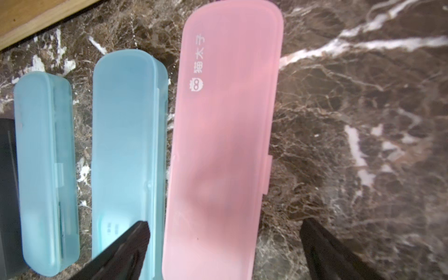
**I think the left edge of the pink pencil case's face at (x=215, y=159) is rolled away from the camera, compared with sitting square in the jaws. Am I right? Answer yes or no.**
yes

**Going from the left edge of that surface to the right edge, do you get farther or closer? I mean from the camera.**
closer

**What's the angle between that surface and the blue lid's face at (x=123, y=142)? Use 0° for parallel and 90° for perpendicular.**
2 deg

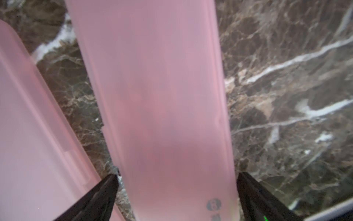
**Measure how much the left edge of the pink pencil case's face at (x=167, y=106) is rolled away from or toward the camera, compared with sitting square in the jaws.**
1 deg toward the camera

